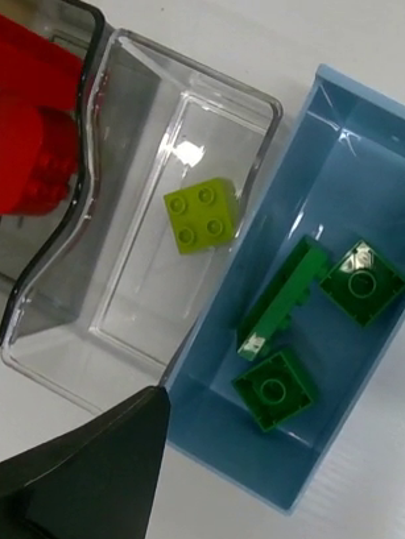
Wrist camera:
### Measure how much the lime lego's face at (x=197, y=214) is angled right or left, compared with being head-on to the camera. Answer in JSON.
{"direction": "left", "degrees": 23}

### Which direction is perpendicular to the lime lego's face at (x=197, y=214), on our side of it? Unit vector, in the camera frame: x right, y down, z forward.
(-0.39, 0.05, -0.92)

